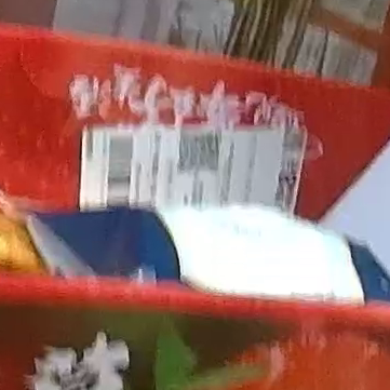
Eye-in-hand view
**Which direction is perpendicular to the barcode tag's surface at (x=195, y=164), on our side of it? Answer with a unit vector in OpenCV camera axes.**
x=0.29, y=0.39, z=-0.87

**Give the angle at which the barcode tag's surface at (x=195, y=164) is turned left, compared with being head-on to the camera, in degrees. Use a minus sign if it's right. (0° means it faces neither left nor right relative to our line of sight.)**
-18

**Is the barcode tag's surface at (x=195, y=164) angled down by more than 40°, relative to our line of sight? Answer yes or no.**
no

